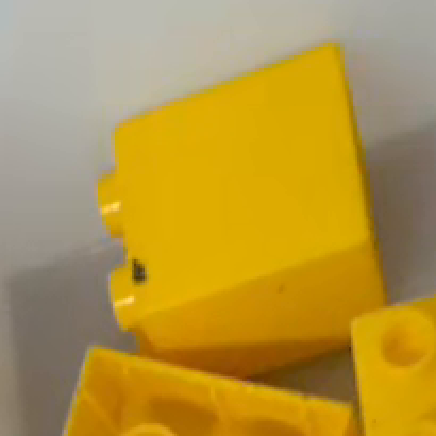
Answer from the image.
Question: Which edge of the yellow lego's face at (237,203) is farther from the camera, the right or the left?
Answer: Left

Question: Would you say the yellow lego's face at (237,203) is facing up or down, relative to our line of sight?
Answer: Up

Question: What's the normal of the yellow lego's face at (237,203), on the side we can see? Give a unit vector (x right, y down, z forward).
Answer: (-0.25, -0.46, -0.85)

